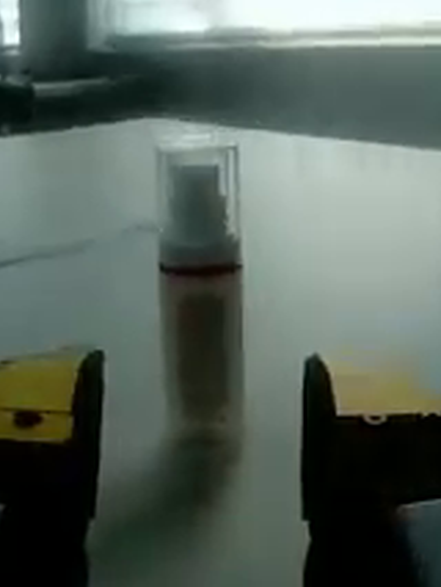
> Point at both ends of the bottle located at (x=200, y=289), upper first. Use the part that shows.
(x=196, y=136) and (x=203, y=441)
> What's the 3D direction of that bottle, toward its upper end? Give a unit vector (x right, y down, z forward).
(-0.02, -0.93, -0.36)
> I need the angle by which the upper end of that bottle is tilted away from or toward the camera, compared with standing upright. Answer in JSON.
{"direction": "away", "degrees": 3}
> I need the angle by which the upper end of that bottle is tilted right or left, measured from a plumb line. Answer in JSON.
{"direction": "right", "degrees": 1}
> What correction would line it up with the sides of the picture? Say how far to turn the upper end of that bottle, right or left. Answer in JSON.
{"turn": "right", "degrees": 1}
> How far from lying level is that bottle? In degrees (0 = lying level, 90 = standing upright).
87 deg
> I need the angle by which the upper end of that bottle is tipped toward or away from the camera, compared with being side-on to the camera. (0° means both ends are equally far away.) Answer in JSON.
{"direction": "toward", "degrees": 22}
